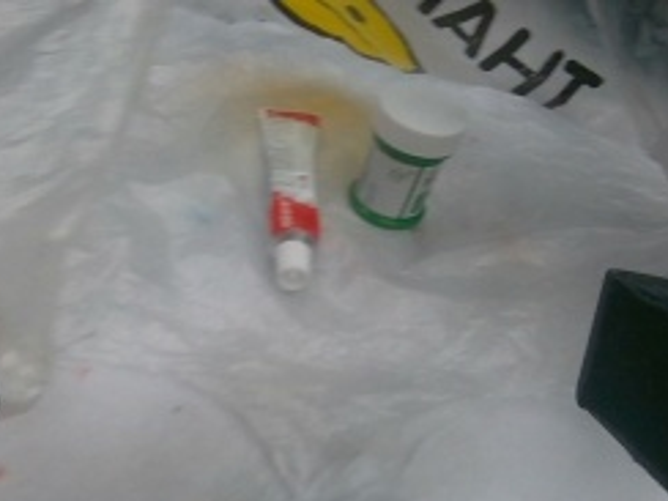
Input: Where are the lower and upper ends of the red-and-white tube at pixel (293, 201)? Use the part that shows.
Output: (297, 289) and (289, 109)
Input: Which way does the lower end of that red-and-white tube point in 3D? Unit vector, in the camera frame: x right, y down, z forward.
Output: [0.07, 0.67, -0.74]
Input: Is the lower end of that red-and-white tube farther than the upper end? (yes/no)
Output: no
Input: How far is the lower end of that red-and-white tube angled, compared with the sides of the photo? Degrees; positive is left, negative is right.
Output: -2
